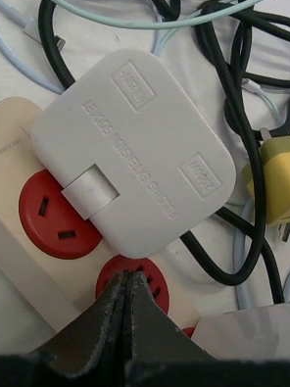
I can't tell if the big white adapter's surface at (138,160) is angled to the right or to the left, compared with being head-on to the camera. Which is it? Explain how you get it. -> Normal (right, down, forward): (-0.13, 0.25, -0.96)
Result: Left.
